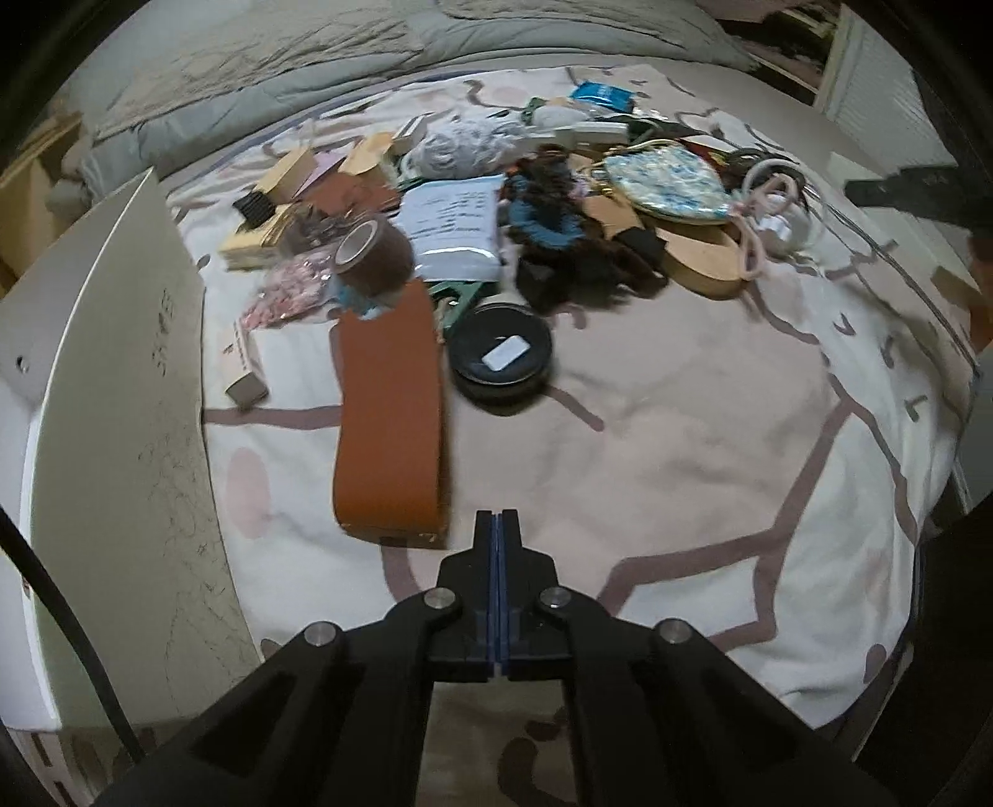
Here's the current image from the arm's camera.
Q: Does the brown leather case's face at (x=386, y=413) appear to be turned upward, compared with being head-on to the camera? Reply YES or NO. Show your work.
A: Normal (right, down, forward): [-0.14, -0.46, -0.87]
Result: YES
